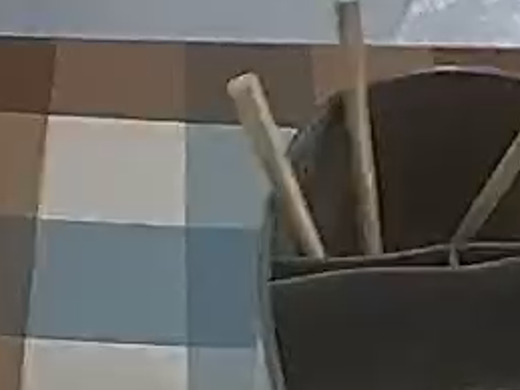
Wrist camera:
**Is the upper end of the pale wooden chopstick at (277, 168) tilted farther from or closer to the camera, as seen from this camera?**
closer

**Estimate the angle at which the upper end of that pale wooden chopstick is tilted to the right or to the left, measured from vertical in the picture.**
23° left

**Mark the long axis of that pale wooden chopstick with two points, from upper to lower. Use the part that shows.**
(237, 75) and (317, 261)

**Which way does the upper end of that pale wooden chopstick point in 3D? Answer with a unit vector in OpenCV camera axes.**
x=-0.30, y=-0.67, z=-0.68

